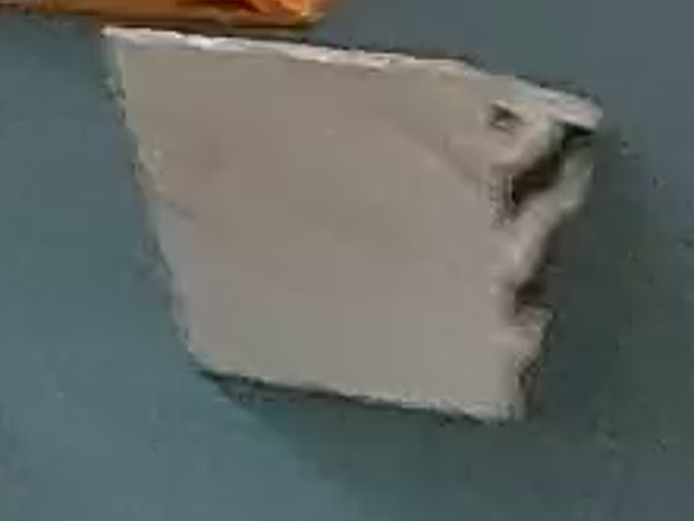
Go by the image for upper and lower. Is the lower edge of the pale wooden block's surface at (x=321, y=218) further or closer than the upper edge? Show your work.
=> Normal (right, down, forward): (-0.29, 0.68, -0.67)
Result: Further.
